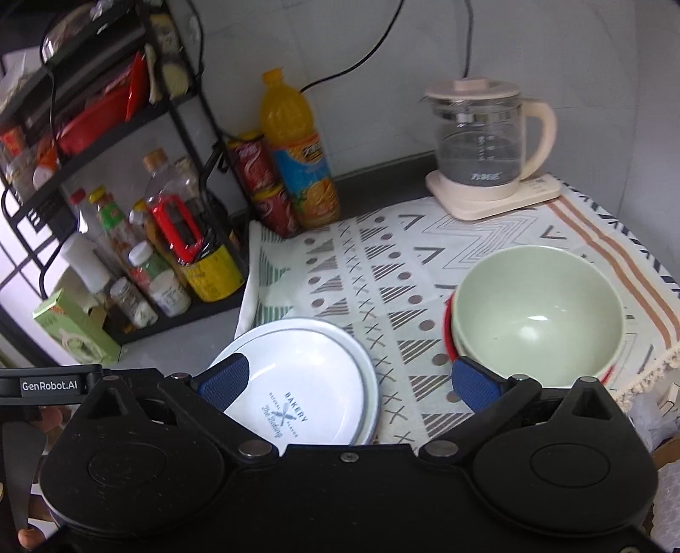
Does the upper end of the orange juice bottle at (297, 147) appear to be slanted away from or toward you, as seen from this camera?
toward
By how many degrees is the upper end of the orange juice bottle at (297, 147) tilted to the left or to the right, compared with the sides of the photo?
left by 19 degrees
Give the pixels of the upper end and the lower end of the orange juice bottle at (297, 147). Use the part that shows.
(270, 70) and (324, 225)
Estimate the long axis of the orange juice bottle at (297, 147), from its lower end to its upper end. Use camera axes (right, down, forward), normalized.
(-0.27, -0.76, -0.59)
